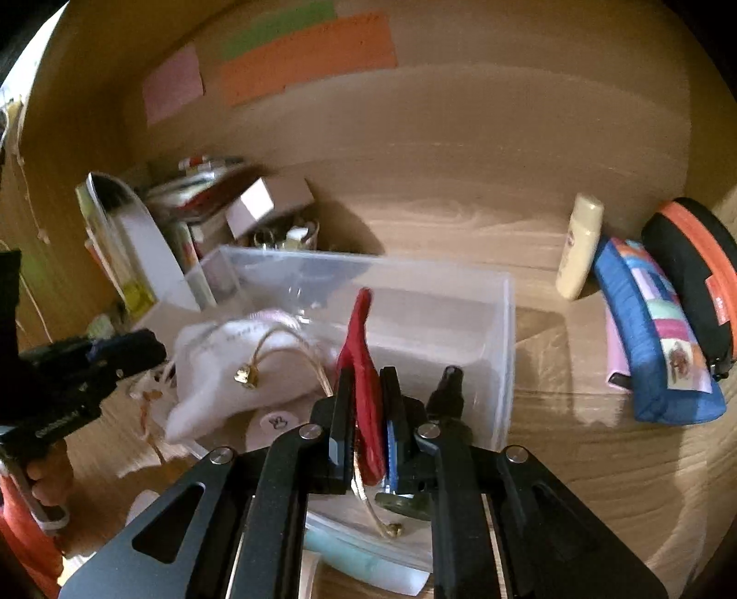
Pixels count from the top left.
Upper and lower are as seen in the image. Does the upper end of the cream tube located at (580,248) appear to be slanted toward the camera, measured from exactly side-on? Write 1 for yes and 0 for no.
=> 1
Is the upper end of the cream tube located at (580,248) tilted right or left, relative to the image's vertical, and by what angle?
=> right by 16°
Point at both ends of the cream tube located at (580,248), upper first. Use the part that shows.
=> (592,196) and (563,298)
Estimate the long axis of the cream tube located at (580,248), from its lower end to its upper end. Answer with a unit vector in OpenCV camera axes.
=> [-0.15, -0.73, -0.67]
